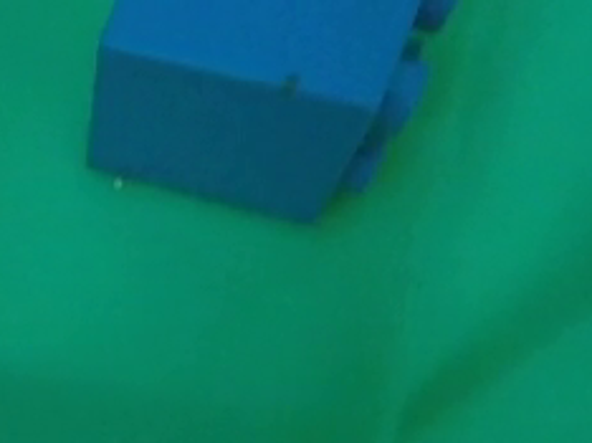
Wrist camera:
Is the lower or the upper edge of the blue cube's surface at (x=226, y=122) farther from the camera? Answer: the lower edge
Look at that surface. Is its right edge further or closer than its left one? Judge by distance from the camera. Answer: closer
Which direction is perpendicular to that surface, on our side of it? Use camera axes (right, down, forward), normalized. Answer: (-0.22, 0.83, -0.51)
